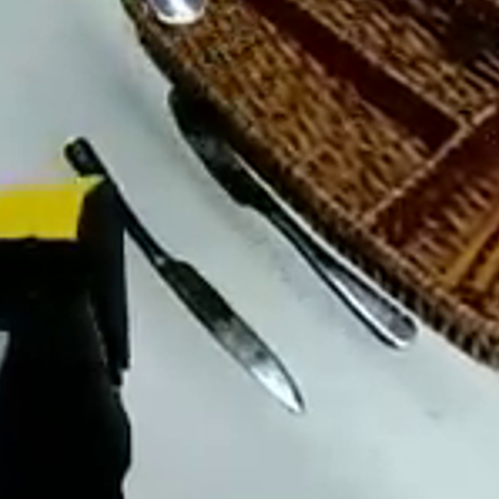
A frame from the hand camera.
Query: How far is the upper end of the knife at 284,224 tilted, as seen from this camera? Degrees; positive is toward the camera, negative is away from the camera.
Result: -30
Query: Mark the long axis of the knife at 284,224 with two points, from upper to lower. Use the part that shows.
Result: 167,95 and 411,341
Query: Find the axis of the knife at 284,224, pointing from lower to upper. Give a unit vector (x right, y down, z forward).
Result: [-0.58, -0.66, 0.48]
